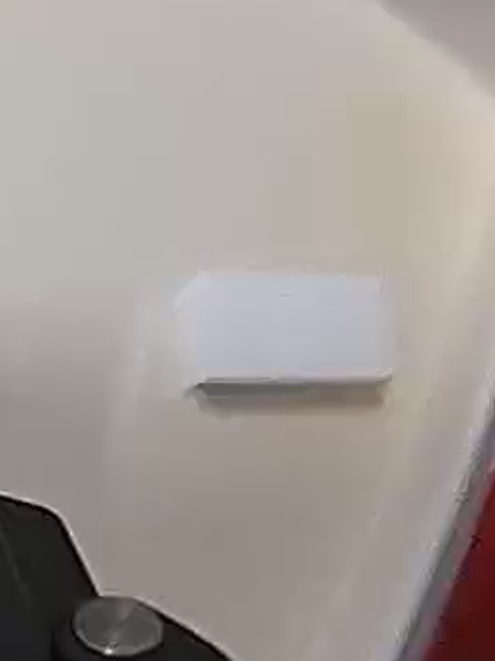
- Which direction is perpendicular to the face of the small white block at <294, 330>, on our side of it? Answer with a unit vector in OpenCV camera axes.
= x=0.47, y=-0.26, z=-0.84
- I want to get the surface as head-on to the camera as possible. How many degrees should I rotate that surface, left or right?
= Turn it left by 32°.
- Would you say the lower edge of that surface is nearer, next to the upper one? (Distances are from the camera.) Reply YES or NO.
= YES
